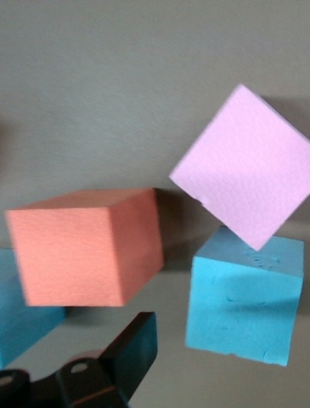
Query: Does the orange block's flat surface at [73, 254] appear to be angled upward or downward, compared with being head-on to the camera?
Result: Down.
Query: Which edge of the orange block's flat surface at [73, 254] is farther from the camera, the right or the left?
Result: Left.
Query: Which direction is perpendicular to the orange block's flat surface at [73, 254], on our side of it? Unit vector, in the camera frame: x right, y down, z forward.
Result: [-0.40, 0.21, -0.89]
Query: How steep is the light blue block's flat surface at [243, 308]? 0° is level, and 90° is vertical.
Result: 0°.
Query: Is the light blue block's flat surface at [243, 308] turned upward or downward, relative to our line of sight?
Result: Down.
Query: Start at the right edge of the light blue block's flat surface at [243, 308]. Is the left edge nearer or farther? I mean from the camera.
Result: Farther.
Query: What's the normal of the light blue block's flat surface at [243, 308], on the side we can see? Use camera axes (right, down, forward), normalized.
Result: [-0.41, 0.21, -0.89]
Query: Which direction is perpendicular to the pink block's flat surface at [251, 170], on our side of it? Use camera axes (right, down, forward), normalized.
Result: [-0.41, 0.22, -0.89]
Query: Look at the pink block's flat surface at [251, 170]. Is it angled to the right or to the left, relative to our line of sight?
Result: Left.
